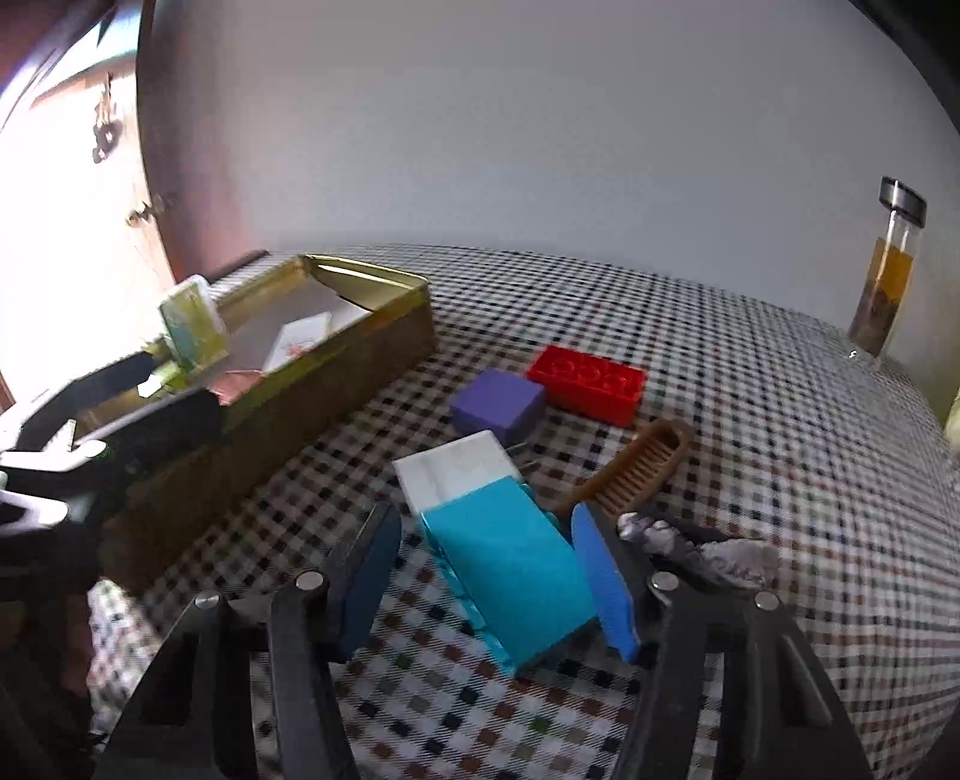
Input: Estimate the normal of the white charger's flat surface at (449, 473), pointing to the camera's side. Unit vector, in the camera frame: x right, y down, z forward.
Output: x=-0.06, y=-0.79, z=-0.60
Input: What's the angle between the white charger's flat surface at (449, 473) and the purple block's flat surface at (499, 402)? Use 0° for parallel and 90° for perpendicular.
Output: 2°
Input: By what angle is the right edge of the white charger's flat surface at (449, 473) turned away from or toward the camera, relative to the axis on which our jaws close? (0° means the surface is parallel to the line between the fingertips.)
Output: Toward by 3°
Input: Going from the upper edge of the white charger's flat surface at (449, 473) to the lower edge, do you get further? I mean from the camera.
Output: No
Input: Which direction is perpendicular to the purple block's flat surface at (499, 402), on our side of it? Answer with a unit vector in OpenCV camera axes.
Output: x=-0.07, y=-0.78, z=-0.62
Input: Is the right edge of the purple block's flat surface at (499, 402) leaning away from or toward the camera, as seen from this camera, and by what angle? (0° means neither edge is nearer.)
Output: Toward by 3°
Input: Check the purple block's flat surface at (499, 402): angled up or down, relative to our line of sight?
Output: Up
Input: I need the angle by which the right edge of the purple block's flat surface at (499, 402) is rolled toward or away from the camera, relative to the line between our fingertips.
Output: Toward by 4°
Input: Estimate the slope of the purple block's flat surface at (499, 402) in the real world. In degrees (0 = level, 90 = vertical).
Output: 1°
